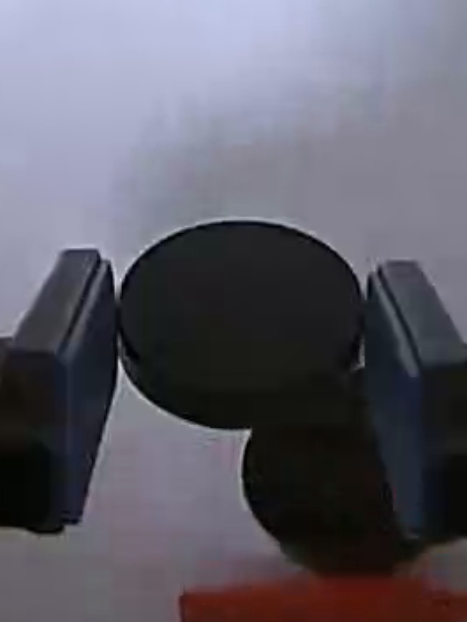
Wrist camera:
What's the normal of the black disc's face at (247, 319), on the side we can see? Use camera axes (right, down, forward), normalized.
x=-0.04, y=-0.64, z=-0.76
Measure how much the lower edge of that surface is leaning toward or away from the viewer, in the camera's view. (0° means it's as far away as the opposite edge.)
Toward by 40 degrees
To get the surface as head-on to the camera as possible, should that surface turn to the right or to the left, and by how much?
Turn it right by 3 degrees
